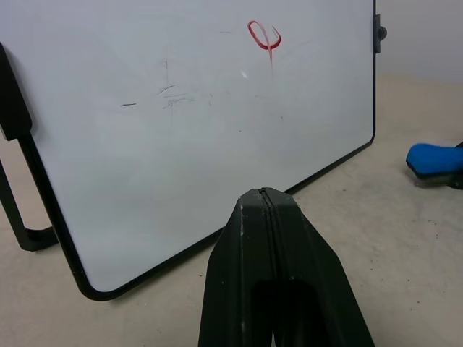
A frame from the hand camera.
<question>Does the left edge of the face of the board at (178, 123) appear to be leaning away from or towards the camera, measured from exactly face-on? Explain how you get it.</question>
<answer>Normal (right, down, forward): [0.62, 0.16, -0.77]
Result: Towards.</answer>
